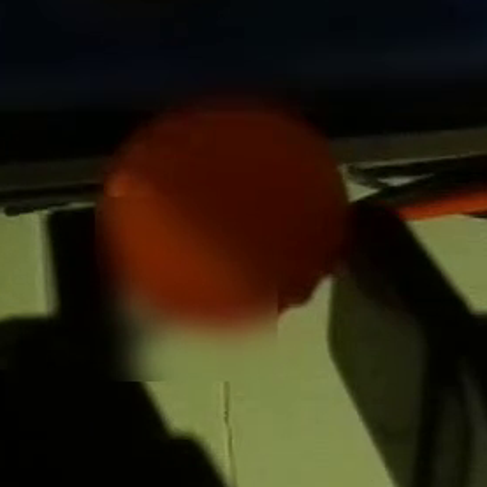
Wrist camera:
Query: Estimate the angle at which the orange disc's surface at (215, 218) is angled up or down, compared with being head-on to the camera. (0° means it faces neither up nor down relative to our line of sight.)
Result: Up by 5 deg
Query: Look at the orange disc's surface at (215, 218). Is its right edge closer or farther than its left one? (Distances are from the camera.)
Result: Farther
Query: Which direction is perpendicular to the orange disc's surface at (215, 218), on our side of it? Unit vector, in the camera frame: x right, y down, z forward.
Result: (0.20, -0.07, -0.98)
